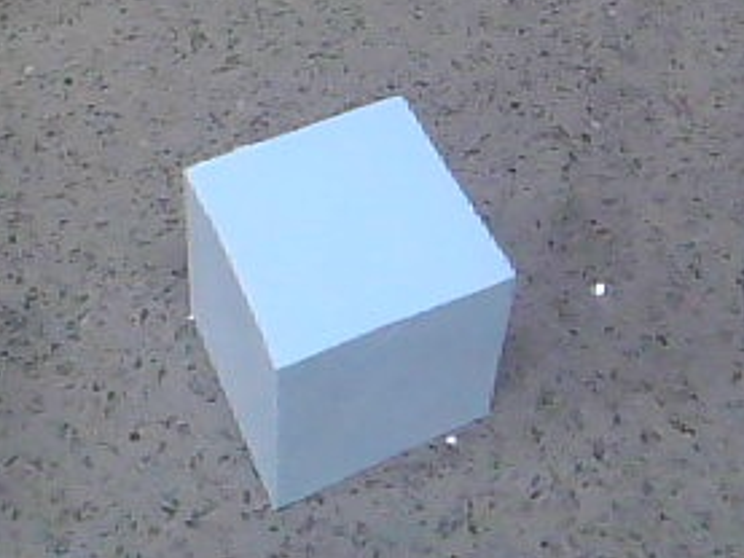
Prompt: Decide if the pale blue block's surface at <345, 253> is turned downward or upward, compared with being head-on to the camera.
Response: up

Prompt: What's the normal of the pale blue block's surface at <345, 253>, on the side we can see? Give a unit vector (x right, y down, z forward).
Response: x=0.05, y=-0.57, z=-0.82

